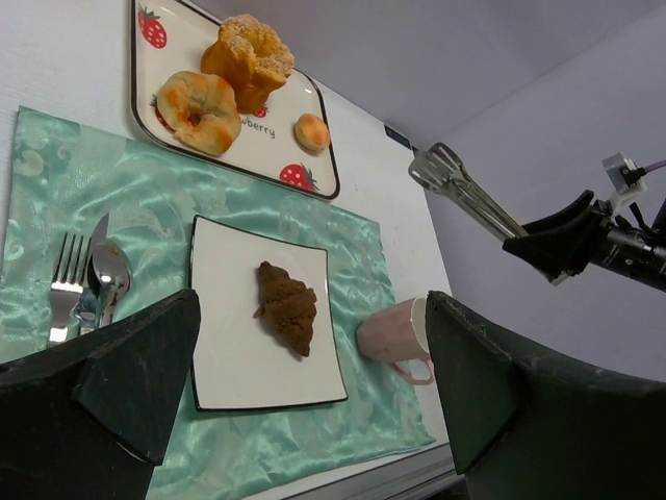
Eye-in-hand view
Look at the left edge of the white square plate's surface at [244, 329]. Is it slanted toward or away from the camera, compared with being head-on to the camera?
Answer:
Toward.
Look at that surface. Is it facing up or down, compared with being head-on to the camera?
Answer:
Up.
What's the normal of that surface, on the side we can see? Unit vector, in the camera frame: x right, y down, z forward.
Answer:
[0.69, -0.37, -0.62]
